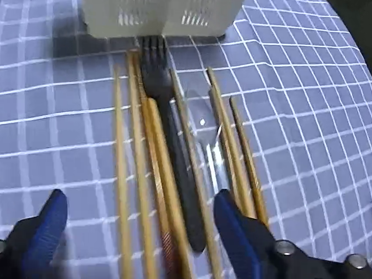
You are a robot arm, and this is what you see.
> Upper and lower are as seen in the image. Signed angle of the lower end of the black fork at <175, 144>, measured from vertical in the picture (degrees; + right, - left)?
14
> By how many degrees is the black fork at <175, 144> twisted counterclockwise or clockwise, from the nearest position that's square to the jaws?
counterclockwise by 14°
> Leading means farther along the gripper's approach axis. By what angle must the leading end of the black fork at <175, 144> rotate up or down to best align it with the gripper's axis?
turn it down by 53°
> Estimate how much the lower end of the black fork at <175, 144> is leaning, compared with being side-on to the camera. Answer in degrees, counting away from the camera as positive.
-19
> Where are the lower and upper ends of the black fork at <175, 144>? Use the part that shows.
<200, 252> and <146, 36>
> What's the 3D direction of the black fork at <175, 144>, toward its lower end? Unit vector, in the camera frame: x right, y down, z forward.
x=0.25, y=0.93, z=-0.28
